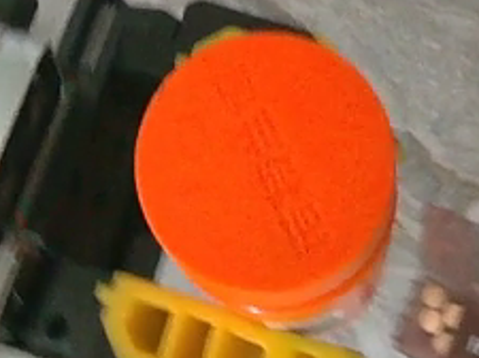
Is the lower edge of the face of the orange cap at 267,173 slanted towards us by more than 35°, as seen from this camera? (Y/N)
N
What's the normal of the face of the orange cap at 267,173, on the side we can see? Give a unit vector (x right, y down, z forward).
(-0.01, -0.23, -0.97)
